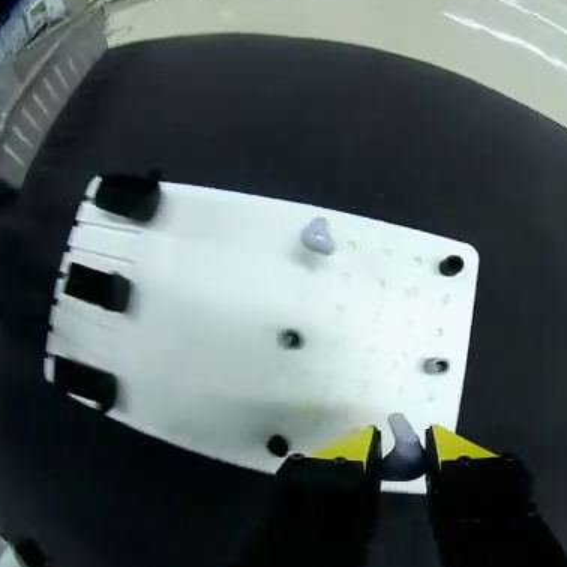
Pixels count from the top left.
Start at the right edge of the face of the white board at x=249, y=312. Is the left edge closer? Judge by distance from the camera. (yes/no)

No

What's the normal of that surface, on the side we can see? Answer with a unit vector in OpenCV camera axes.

[-0.13, -0.21, -0.97]

